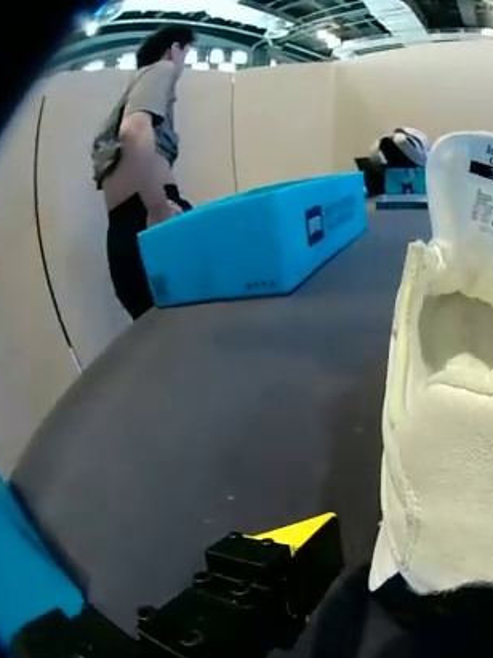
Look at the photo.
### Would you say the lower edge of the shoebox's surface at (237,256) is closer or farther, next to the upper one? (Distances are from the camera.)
Farther.

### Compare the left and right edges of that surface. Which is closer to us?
Right.

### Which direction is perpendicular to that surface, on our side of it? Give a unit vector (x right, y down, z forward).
(-0.51, 0.51, -0.69)

